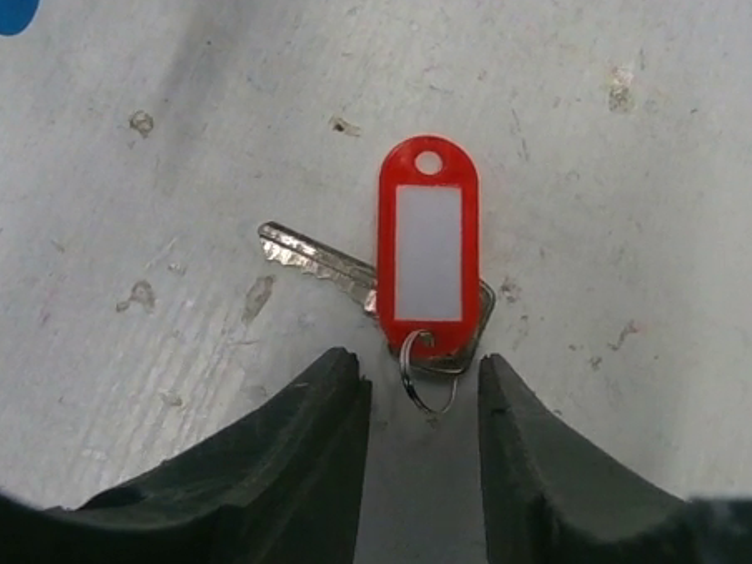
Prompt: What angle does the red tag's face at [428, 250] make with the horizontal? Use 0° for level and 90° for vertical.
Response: 4°

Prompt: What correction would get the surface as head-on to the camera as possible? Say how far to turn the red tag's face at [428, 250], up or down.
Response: turn it 13° down

